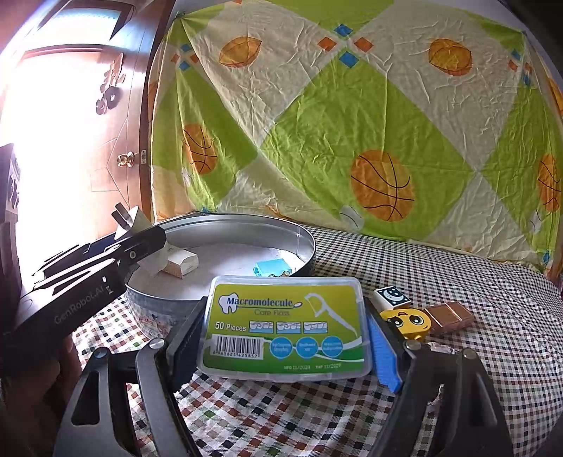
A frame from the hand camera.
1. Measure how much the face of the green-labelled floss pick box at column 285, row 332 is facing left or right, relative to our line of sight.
1° right.
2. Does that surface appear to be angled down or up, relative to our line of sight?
Up.
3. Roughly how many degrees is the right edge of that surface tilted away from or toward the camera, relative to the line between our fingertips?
0°.
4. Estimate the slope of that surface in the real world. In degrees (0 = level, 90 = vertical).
30°.
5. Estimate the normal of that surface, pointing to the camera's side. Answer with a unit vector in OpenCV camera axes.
(0.00, -0.67, -0.74)
